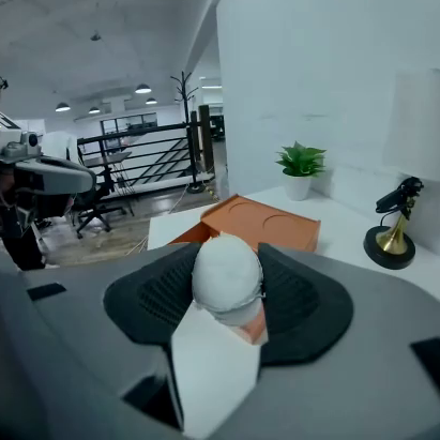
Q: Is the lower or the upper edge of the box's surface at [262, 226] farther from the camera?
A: The upper edge.
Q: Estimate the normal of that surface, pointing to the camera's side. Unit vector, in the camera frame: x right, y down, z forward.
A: [-0.12, -0.79, -0.60]
